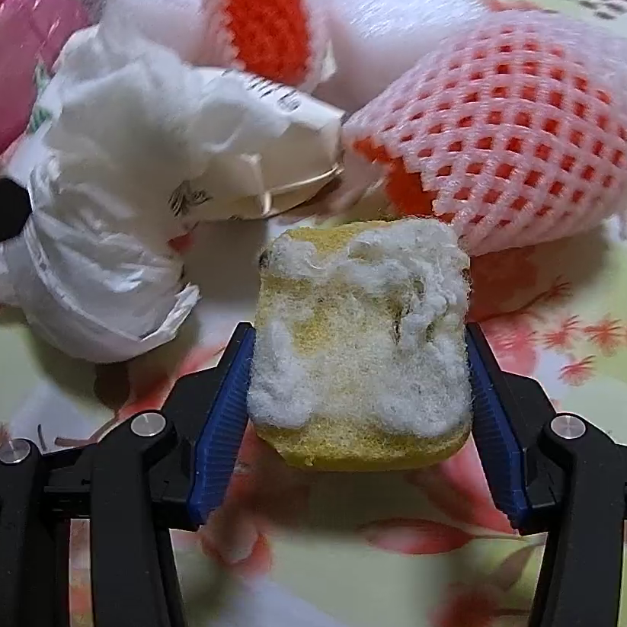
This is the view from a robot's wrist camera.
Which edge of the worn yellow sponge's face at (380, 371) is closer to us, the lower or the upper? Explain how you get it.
Normal (right, down, forward): (-0.29, -0.30, -0.91)
Result: lower
